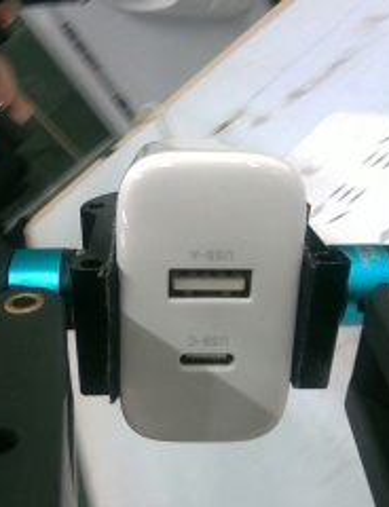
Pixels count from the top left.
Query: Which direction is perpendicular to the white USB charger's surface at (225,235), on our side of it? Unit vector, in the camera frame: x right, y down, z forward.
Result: [0.06, 0.26, -0.96]
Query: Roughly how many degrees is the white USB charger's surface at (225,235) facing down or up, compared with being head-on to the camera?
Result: Down by 13 degrees
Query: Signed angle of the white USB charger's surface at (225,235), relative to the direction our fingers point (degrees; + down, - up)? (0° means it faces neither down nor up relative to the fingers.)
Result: -3
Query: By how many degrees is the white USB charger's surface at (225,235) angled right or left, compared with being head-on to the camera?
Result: Right by 7 degrees
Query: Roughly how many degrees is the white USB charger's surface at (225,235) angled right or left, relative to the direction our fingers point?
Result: Left by 2 degrees
